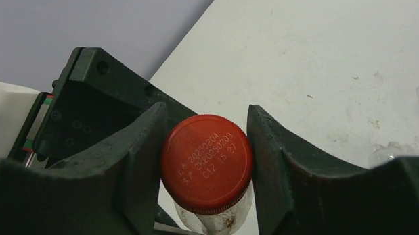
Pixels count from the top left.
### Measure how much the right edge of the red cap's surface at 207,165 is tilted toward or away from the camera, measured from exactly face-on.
3° toward

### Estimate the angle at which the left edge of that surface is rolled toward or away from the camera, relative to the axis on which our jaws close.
2° away

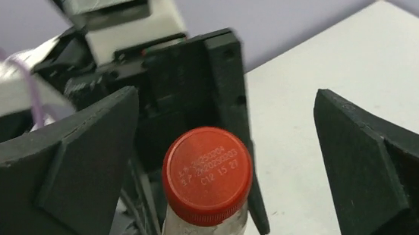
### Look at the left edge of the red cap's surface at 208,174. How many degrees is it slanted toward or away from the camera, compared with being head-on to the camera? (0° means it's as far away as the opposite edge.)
1° away

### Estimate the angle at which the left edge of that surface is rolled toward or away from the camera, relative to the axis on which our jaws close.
2° toward

